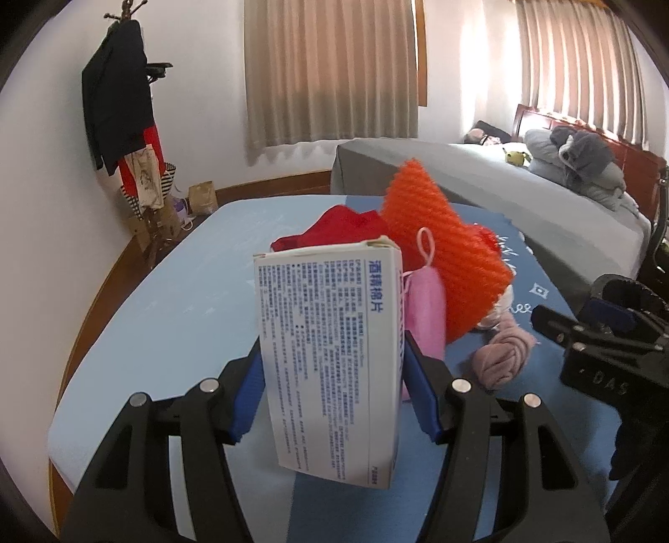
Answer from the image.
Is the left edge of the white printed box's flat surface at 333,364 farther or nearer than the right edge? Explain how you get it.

Normal (right, down, forward): (-0.32, 0.01, -0.95)
Result: farther

